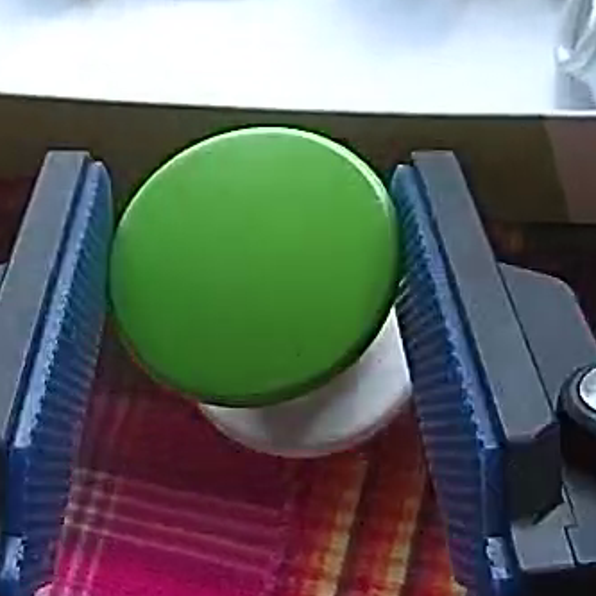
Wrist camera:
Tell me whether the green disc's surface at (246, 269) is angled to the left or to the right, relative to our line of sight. left
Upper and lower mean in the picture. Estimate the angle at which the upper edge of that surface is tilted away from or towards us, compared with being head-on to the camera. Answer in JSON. {"direction": "away", "degrees": 20}
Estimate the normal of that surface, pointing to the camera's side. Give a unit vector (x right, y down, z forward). (-0.16, -0.31, -0.94)
